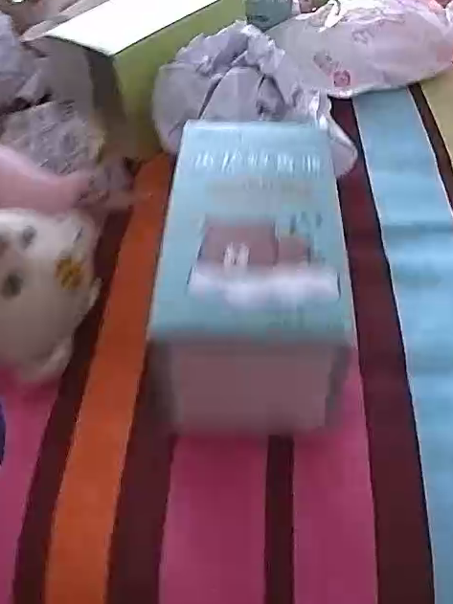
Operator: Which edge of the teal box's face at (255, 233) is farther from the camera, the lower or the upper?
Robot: upper
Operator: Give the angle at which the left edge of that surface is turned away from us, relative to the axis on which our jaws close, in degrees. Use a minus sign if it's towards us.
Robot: 0
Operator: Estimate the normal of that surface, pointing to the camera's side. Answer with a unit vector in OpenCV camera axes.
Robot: [-0.02, -0.64, -0.77]
